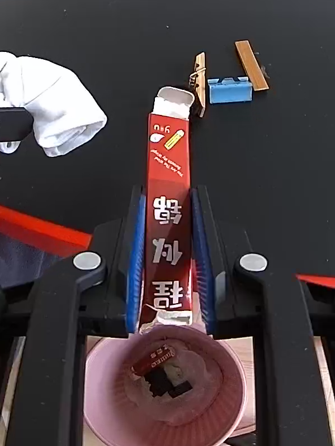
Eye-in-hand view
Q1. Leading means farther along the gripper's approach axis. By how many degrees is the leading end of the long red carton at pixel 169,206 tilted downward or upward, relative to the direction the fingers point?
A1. 32° up.

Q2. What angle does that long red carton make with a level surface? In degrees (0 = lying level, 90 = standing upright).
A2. 1°.

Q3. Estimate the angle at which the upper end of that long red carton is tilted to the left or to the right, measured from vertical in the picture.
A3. 0°.

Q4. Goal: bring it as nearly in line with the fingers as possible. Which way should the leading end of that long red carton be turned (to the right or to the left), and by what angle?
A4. 0°.

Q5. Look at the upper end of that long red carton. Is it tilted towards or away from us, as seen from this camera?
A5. Away.

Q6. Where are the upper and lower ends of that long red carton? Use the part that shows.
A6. 169,87 and 169,323

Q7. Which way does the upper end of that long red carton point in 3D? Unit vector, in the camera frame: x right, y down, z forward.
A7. x=0.00, y=-0.91, z=0.41

